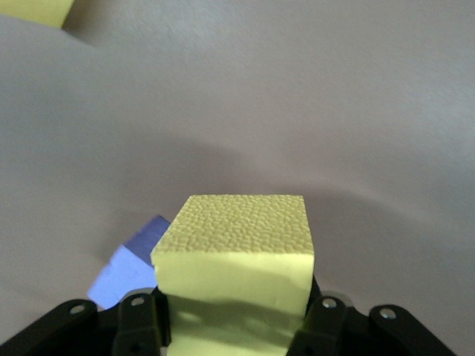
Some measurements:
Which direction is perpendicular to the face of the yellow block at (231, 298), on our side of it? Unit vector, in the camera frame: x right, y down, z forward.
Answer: x=-0.12, y=0.37, z=-0.92
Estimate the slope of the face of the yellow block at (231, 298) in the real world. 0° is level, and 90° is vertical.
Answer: 7 degrees
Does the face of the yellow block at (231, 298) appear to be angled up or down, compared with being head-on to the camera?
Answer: down
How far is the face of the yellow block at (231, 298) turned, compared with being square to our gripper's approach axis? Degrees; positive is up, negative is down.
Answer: -14
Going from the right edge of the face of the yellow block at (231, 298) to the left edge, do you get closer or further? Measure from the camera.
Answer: further
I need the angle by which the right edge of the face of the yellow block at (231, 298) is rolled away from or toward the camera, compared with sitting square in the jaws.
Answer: 3 degrees toward the camera
